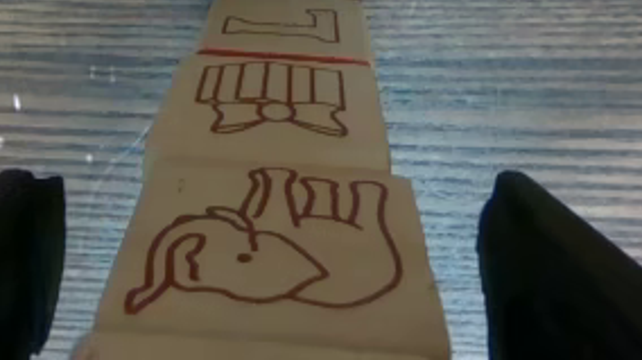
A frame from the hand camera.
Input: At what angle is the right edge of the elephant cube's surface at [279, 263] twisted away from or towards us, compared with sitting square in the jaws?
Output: 1° away
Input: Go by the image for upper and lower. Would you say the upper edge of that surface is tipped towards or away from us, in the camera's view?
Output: Away
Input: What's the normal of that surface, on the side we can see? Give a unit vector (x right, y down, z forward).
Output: x=0.08, y=-0.84, z=-0.54
